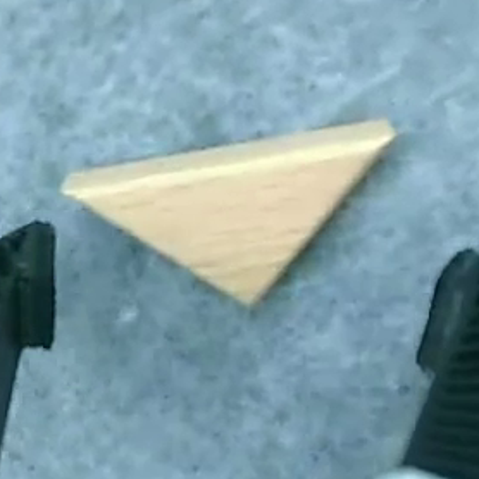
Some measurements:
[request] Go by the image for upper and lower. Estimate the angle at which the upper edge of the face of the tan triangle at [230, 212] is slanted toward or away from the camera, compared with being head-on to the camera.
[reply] 22° toward
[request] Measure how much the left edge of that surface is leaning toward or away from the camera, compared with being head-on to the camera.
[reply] 1° toward
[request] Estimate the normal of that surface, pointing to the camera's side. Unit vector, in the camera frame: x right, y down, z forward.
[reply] (0.02, 0.41, -0.91)
